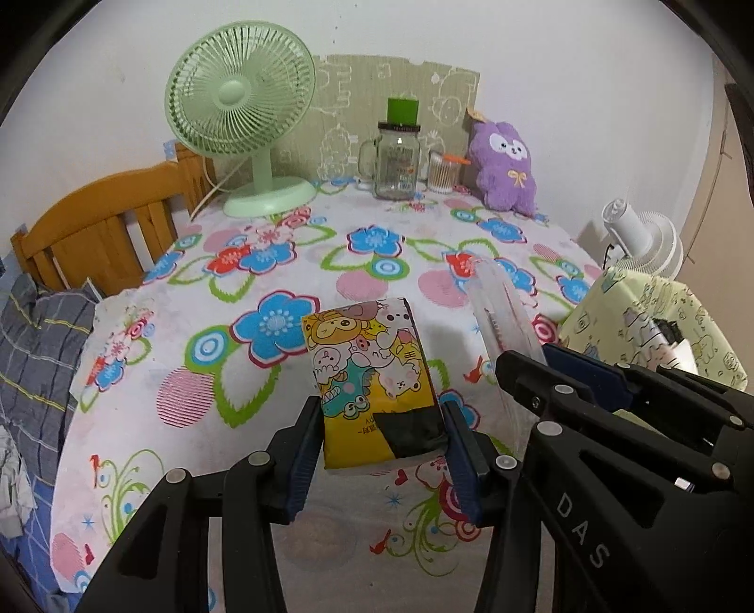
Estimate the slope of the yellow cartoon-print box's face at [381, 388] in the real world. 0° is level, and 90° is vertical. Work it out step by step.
Normal (right, down, forward): [0.13, -0.65, -0.75]
Up: [0.05, -0.75, -0.66]
Result: 9°
